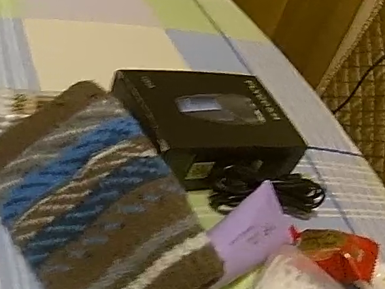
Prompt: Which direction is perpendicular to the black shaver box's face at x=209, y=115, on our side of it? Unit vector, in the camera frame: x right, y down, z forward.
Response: (0.38, -0.69, -0.62)

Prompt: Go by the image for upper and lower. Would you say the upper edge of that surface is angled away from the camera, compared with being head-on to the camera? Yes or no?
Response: Yes.

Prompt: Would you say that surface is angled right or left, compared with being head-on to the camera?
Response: Right.

